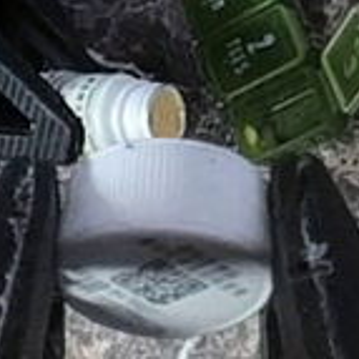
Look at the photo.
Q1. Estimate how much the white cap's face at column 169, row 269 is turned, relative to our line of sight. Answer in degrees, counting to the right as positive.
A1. -2

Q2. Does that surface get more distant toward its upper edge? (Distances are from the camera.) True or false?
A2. False.

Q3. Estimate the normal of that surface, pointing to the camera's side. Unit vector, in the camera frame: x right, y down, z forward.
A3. x=-0.01, y=0.76, z=-0.65

